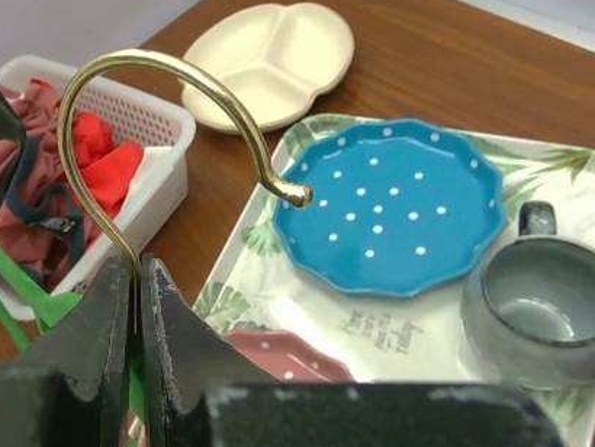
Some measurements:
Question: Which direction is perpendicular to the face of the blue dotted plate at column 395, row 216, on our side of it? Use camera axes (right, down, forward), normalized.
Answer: x=-0.19, y=-0.54, z=-0.82

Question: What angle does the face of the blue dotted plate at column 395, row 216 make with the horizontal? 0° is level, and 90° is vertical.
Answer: 1 degree

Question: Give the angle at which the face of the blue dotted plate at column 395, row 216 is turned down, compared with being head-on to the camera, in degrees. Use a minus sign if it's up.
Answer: -33

